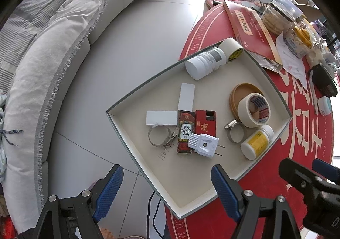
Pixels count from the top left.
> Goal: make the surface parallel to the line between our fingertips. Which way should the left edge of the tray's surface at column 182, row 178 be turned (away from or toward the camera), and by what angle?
Turn it 5 degrees toward the camera.
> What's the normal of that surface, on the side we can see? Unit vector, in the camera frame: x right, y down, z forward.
(-0.05, -0.19, -0.98)
